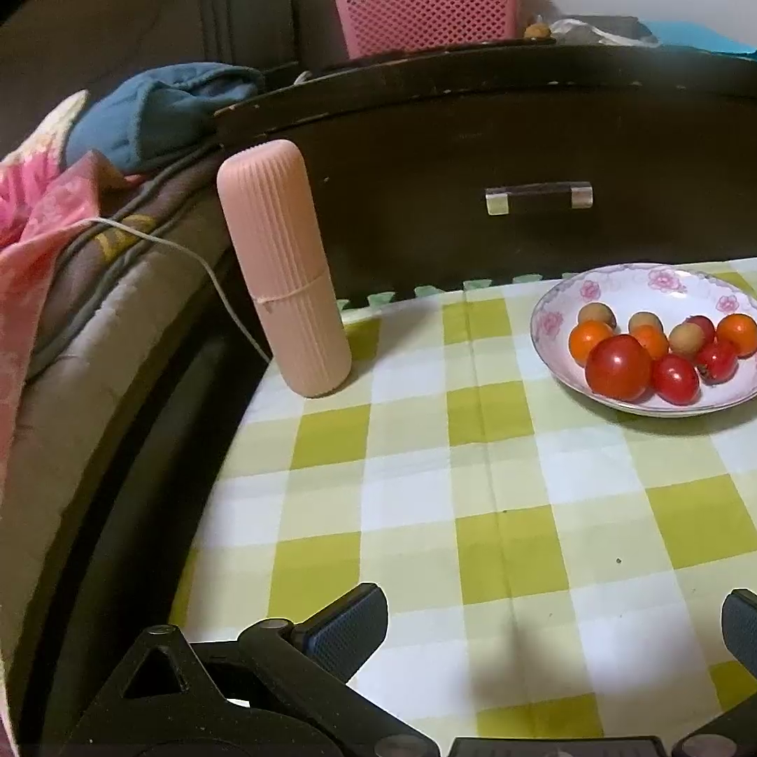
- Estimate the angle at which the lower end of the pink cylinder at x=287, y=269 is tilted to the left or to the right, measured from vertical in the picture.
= right by 16 degrees
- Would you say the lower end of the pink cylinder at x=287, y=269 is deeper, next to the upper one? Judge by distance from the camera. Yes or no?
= yes
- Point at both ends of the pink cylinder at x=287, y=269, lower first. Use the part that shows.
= x=327, y=392 and x=255, y=146
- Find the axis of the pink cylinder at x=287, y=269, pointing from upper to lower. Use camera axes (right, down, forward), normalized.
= (0.23, 0.78, 0.59)
